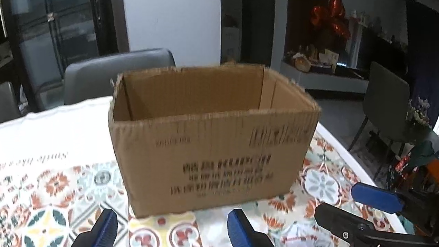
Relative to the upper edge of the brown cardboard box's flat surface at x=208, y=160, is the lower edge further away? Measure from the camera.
Yes.
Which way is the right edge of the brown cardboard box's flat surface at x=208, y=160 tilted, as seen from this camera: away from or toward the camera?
Away from the camera.
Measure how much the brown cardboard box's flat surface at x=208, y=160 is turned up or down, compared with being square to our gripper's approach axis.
Down by 27°.
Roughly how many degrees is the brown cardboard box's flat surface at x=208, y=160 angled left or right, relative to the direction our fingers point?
Right by 6°.
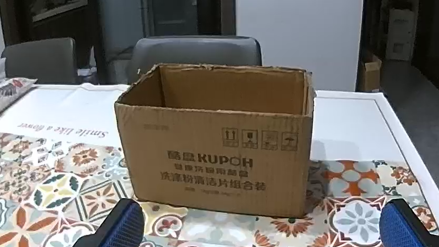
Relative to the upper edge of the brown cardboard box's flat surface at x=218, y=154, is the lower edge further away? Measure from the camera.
Yes.
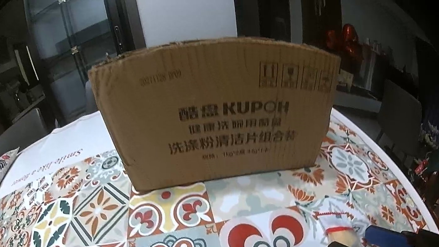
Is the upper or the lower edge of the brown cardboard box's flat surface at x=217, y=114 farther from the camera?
The lower edge.
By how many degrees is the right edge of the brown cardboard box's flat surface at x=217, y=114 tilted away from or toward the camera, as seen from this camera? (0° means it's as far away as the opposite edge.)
Away from the camera by 13°.
